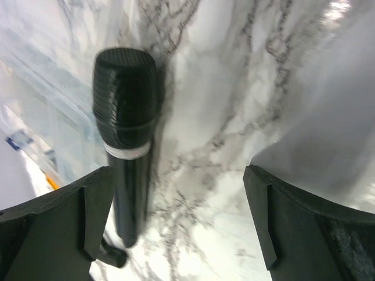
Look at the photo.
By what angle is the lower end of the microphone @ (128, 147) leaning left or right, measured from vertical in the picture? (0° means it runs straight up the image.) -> Right by 4°
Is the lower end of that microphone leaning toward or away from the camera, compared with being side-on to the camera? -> Away from the camera
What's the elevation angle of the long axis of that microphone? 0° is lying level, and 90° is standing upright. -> 5°
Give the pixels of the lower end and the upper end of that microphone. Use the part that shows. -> (135, 246) and (122, 48)
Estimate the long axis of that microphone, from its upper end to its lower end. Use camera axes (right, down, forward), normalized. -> x=-0.12, y=0.75, z=0.66
